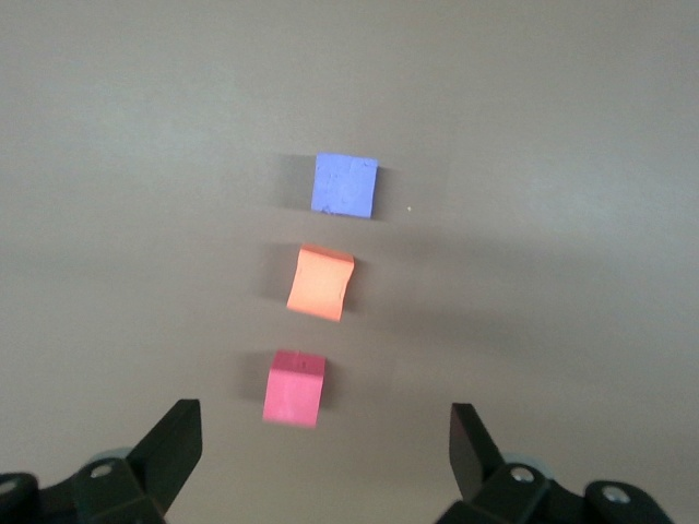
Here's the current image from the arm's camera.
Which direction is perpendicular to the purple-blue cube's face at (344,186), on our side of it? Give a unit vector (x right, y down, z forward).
(0.07, 0.15, -0.99)

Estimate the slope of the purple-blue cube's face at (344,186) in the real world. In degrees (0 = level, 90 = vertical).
2°

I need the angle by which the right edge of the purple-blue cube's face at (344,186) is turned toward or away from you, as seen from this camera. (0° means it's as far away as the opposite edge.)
3° away from me

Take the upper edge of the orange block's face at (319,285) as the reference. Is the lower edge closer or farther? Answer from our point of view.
farther

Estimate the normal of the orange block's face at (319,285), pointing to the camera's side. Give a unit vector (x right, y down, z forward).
(0.05, 0.19, -0.98)

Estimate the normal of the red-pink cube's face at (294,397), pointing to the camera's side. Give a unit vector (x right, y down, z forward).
(0.02, 0.17, -0.99)

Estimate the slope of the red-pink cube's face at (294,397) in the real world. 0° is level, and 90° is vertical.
1°

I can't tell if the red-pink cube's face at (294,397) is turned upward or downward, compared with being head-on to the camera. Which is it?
downward

